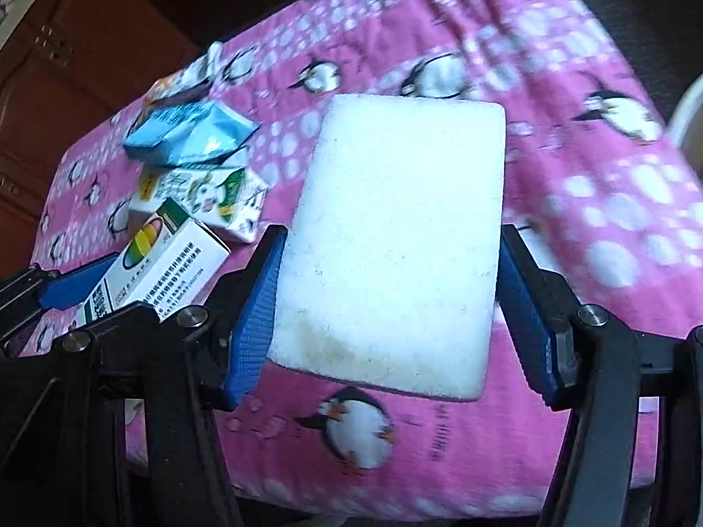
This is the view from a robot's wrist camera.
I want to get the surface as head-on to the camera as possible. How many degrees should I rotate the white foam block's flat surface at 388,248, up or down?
Turn it down by 17°
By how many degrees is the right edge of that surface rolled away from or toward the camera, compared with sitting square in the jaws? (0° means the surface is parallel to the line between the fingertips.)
Toward by 6°
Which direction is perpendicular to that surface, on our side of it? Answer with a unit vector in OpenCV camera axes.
(-0.17, -0.25, -0.95)
